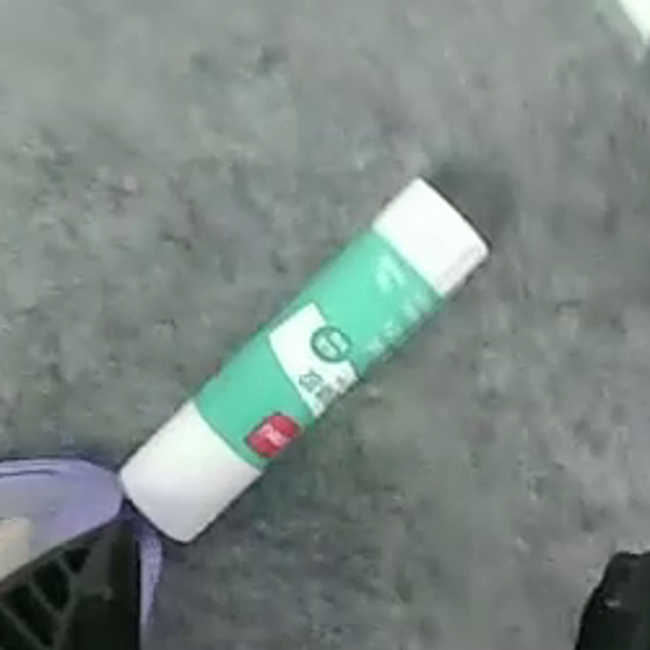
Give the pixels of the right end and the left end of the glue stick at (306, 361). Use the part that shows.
(469, 204) and (146, 515)
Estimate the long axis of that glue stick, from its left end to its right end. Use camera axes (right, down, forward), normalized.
x=0.72, y=-0.70, z=-0.03
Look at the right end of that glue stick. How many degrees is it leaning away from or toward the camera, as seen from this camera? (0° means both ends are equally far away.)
Toward by 4°
